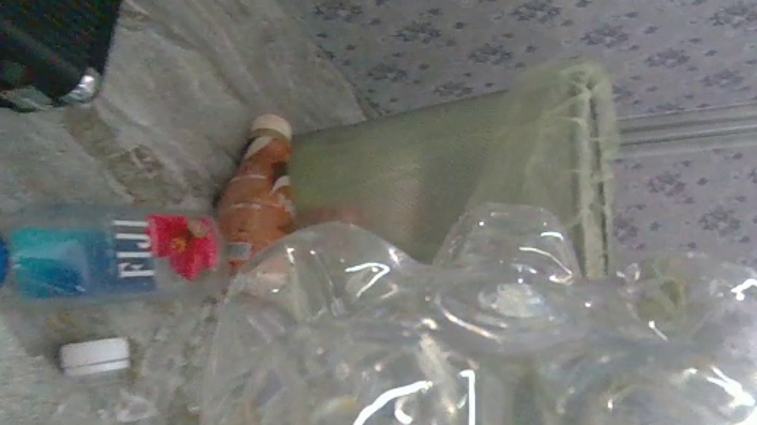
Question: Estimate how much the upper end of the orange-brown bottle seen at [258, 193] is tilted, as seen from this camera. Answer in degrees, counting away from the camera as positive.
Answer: 45

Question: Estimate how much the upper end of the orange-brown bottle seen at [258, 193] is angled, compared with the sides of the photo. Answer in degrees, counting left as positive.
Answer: -11

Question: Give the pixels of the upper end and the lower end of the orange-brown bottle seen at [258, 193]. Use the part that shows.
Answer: [274, 115] and [243, 271]

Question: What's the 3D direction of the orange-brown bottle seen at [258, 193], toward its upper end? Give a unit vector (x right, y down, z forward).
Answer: [0.03, -0.72, 0.69]

